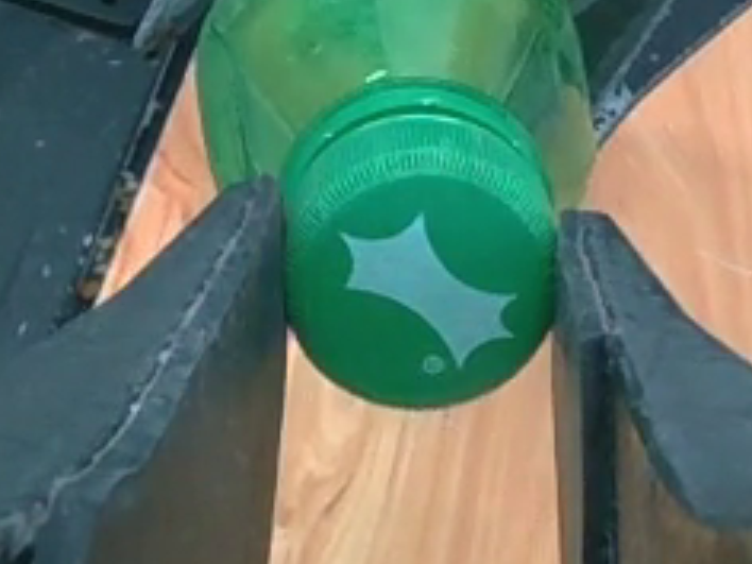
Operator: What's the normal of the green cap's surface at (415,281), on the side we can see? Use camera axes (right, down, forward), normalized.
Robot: (-0.03, 0.39, -0.92)
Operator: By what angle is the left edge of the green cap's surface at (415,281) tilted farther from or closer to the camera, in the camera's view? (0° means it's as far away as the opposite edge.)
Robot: 0°
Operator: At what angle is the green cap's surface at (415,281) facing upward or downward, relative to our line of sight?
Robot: down by 23°
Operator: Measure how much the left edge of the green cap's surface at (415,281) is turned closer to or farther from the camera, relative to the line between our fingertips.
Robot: closer by 3°
